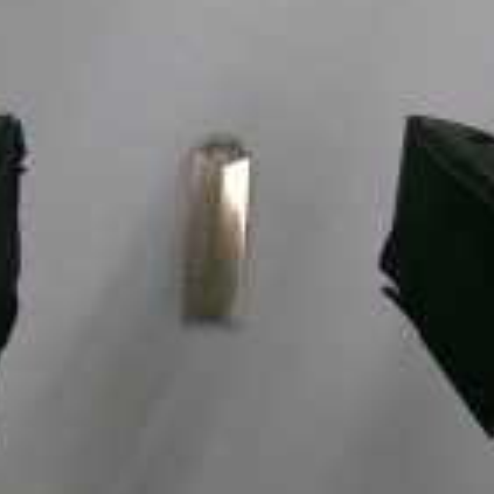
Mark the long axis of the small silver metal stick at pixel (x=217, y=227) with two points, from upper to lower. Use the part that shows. (x=221, y=137) and (x=211, y=319)
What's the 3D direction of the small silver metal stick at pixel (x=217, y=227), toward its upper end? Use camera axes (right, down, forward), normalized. [0.05, -1.00, 0.06]
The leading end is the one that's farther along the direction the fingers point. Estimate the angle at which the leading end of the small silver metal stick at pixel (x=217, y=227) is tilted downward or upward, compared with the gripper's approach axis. Up by 63°
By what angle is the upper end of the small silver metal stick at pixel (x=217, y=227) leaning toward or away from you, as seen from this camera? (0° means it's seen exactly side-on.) Away by 5°
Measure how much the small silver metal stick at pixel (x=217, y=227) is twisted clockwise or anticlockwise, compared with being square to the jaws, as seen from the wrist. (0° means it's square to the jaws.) Clockwise by 4°
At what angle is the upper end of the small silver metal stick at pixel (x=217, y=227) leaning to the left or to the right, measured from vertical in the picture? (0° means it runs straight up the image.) Right by 3°
